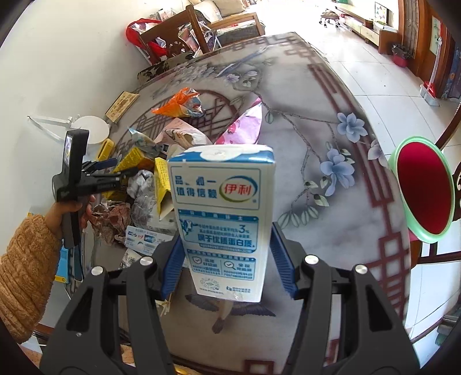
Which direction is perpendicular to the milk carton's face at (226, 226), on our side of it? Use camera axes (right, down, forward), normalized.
(-0.19, 0.42, -0.89)
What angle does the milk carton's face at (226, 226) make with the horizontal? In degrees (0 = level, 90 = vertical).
48°
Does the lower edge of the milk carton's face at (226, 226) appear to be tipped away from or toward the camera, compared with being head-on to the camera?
away
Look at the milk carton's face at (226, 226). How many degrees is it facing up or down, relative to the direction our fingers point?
down by 9°
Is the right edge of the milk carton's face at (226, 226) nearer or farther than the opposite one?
nearer
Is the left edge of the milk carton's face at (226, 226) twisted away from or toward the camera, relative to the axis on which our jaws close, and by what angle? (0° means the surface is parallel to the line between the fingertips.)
away by 11°
